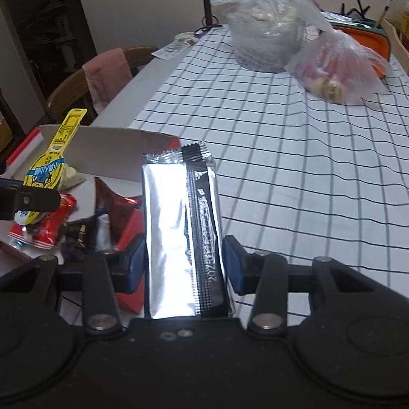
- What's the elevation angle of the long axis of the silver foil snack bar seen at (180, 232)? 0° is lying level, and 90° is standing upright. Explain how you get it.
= Ends: upper (175, 144); lower (187, 319)
Axis, lower to upper (right, down, forward): (-0.10, -0.88, 0.46)
Up: (-0.12, -0.61, -0.79)
Result: 11°
